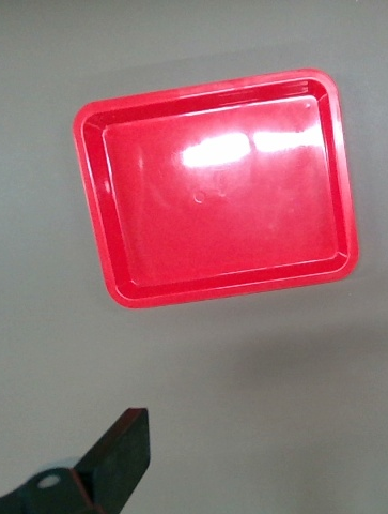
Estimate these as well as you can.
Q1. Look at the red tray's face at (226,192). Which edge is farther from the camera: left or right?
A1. Left.

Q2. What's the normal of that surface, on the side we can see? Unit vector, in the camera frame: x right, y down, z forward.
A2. (-0.24, 0.14, -0.96)

